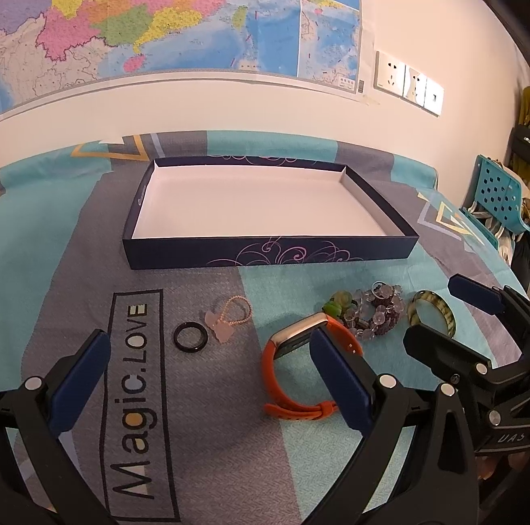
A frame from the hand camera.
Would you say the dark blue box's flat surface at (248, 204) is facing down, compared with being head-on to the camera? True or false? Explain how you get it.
Normal (right, down, forward): x=0.17, y=-0.71, z=-0.69
Result: false
